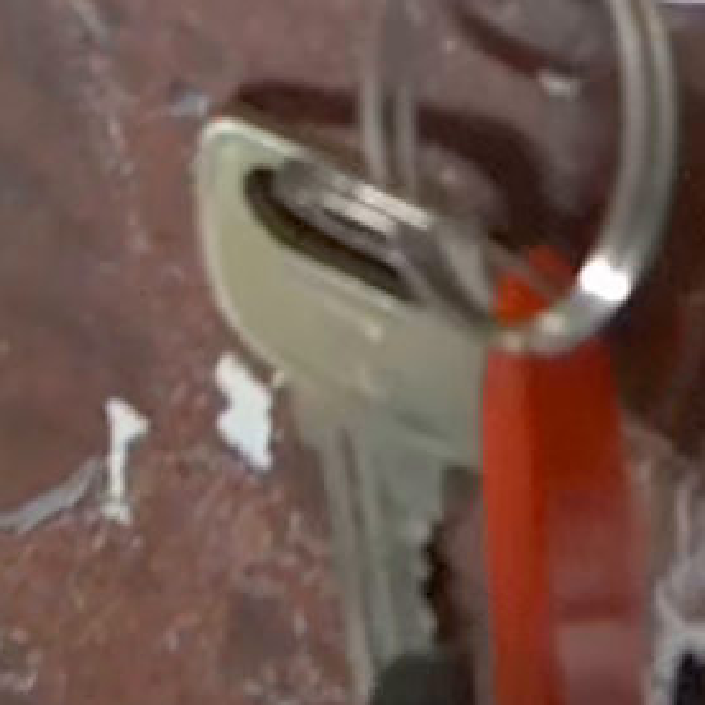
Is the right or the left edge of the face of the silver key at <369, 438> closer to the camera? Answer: right
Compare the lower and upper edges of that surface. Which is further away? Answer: lower
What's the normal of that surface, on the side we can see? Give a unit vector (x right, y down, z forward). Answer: [-0.56, 0.62, -0.54]
